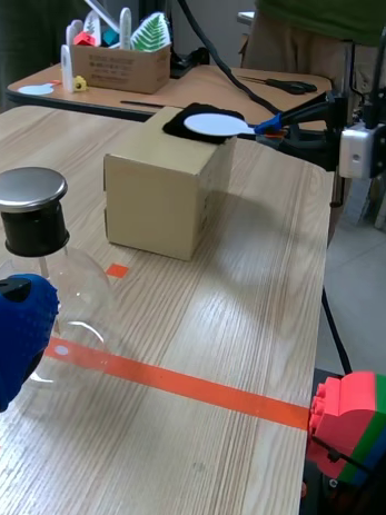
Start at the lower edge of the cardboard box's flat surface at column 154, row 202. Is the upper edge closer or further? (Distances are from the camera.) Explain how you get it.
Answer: Normal (right, down, forward): x=-0.28, y=0.54, z=-0.79
Result: closer
